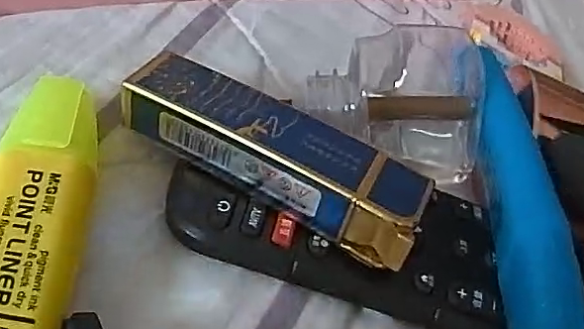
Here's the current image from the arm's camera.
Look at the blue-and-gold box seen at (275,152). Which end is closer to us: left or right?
right
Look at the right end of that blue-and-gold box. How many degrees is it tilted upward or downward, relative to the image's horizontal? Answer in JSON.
{"direction": "down", "degrees": 30}
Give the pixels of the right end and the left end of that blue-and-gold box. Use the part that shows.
(417,238) and (127,73)
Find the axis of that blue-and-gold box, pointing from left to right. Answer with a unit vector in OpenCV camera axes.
[0.86, 0.47, -0.20]
